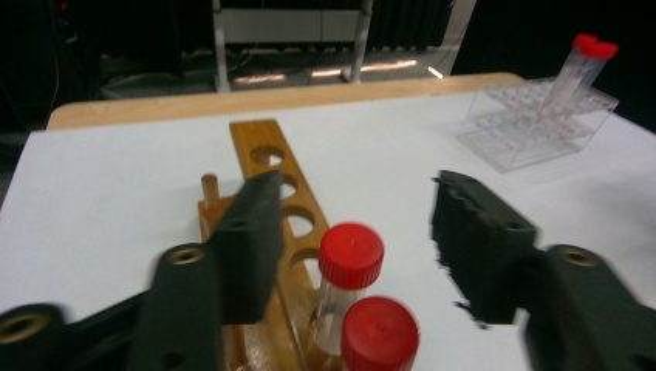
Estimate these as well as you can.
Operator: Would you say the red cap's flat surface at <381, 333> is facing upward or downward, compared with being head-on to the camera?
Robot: up
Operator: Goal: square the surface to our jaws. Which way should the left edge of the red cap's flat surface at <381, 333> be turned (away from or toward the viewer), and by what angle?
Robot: turn it away from the viewer by 3 degrees
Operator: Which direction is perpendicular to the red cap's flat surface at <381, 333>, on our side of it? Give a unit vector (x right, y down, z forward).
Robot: x=0.05, y=-0.75, z=-0.66
